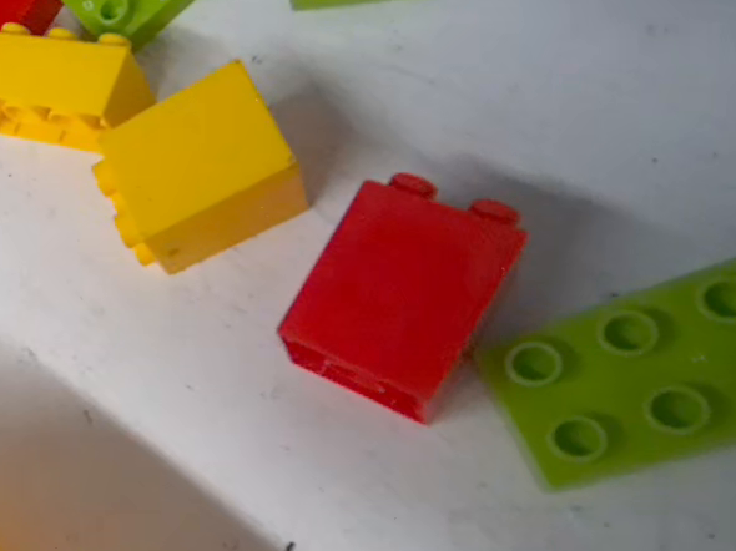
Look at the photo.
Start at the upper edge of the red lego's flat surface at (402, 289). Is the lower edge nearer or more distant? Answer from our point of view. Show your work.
Normal (right, down, forward): [-0.03, -0.27, -0.96]
Result: Nearer
